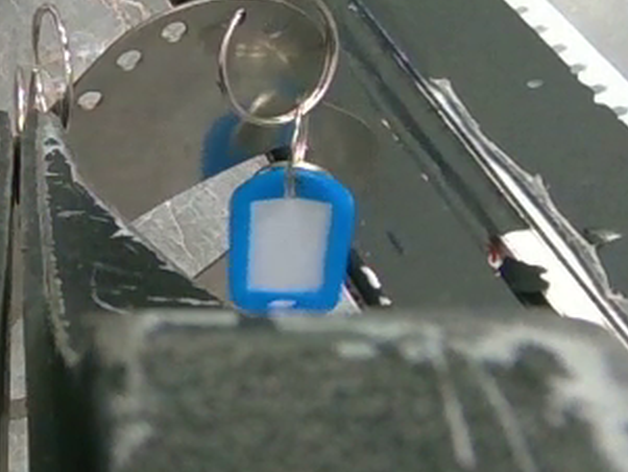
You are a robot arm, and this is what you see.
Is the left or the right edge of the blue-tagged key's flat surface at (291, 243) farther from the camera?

right

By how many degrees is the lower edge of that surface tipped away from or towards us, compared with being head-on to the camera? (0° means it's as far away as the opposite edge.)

40° away

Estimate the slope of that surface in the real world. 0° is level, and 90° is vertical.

66°

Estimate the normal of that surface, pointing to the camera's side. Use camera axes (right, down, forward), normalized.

(0.15, 0.63, -0.76)

